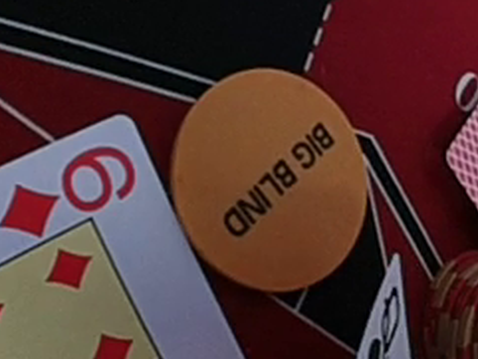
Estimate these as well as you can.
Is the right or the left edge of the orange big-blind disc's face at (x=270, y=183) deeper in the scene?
Right.
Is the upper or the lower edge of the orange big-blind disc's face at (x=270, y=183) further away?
Upper.
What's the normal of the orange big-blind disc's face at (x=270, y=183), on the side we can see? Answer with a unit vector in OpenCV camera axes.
(0.47, -0.14, -0.87)
